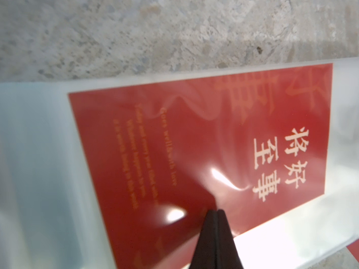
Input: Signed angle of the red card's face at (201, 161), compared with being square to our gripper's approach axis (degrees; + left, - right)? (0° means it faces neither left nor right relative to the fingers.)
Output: -22
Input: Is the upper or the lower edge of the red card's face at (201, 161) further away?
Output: The lower edge
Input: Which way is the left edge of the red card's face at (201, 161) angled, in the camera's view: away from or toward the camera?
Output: Toward the camera
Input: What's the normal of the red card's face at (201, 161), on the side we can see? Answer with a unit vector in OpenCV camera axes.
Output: [0.15, 0.19, -0.97]
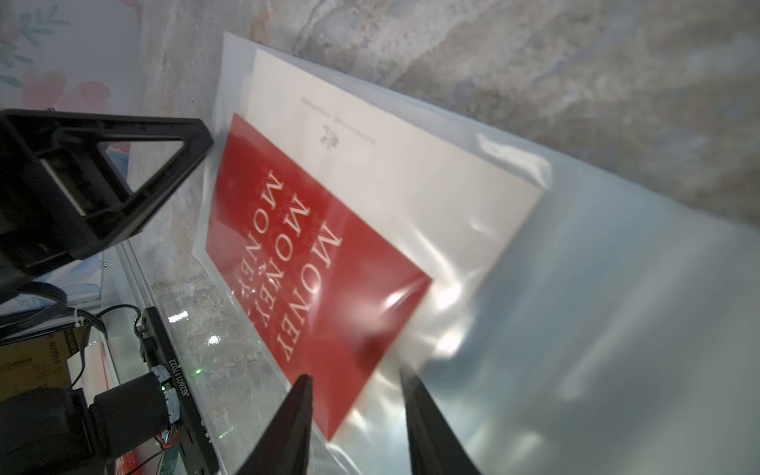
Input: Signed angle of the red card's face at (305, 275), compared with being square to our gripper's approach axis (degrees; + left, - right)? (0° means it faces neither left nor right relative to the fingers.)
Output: 39
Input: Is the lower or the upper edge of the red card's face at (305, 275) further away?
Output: The lower edge
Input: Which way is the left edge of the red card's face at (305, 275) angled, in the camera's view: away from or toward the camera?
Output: Away from the camera
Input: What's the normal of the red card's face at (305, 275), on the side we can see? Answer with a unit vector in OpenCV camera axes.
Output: [-0.57, 0.09, -0.82]
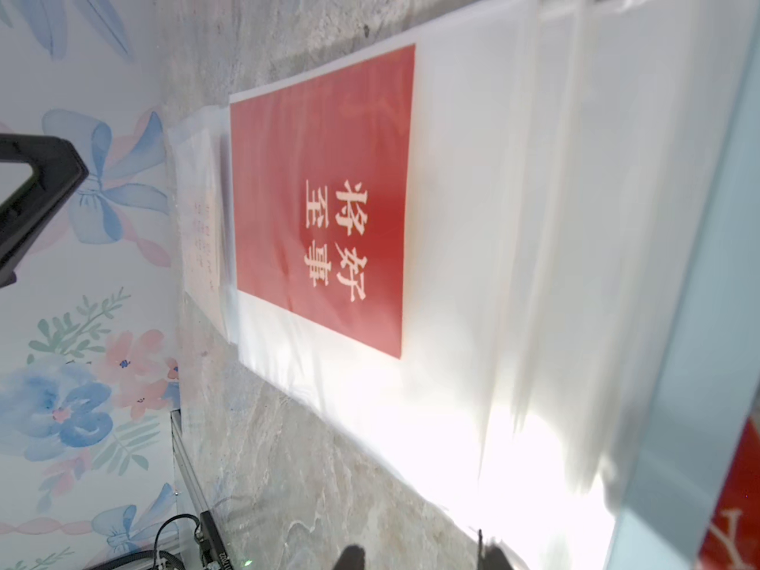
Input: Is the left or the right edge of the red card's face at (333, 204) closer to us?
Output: The right edge
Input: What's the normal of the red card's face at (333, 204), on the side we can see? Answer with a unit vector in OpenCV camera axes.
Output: [-0.78, 0.05, -0.63]
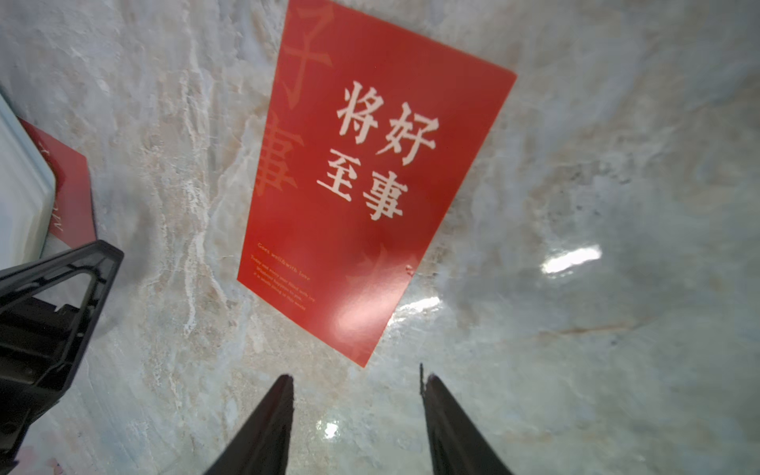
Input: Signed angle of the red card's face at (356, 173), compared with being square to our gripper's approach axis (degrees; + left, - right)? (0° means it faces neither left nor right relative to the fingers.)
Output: 21
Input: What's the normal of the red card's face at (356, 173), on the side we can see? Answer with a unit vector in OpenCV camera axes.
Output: [-0.30, 0.29, -0.91]
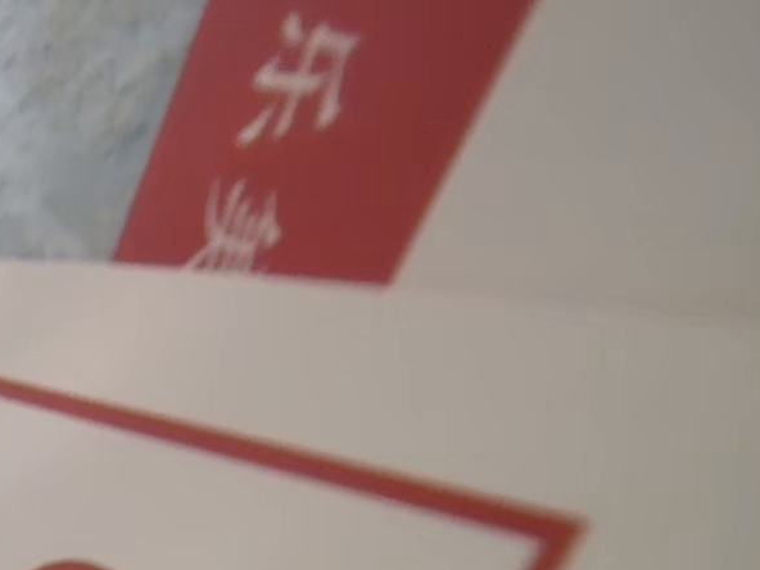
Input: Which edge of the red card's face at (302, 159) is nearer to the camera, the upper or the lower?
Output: The lower edge
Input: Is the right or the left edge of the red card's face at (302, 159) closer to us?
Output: The right edge
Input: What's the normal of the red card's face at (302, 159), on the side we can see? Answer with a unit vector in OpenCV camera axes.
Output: [-0.42, -0.24, -0.88]
